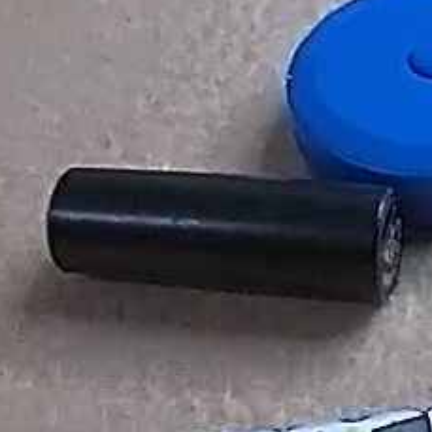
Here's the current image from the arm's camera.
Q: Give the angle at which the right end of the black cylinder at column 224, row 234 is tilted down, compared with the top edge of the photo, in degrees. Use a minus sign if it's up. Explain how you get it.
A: Ends: right column 401, row 250; left column 47, row 220
Result: 5
